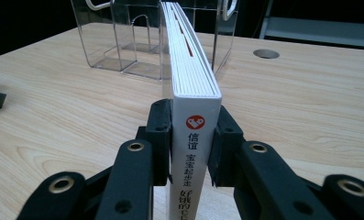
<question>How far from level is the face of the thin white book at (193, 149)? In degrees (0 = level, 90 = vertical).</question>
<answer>83°</answer>
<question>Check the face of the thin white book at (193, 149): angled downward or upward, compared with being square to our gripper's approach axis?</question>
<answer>down</answer>
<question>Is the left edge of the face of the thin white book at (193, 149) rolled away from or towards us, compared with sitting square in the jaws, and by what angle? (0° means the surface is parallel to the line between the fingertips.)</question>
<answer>2° towards</answer>
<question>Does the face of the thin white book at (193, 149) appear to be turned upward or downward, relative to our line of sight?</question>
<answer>down</answer>
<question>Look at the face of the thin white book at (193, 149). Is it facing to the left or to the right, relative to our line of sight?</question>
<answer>right</answer>
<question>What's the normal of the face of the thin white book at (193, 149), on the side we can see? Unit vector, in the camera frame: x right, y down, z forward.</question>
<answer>(0.09, 0.52, -0.85)</answer>
